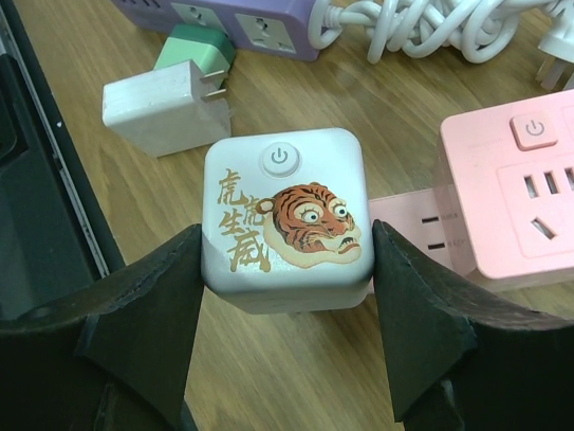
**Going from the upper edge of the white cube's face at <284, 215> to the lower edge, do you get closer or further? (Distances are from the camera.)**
closer

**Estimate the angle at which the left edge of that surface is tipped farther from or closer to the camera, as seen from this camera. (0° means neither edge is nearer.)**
farther by 8°

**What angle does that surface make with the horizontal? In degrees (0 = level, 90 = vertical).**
10°

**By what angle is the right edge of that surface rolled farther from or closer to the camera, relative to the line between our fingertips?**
closer by 4°

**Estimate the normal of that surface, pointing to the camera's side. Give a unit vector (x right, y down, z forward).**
x=-0.12, y=-0.33, z=-0.94

